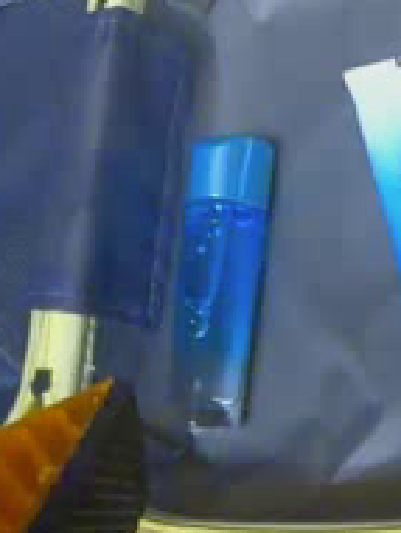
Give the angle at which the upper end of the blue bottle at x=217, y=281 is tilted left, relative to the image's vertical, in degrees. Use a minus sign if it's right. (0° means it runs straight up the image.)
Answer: -6
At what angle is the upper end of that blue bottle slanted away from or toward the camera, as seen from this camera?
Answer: 3 deg away
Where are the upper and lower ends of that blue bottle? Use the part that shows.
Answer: x=232, y=136 and x=204, y=425
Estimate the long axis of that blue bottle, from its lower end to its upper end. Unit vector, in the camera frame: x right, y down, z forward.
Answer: [0.10, -0.99, 0.07]
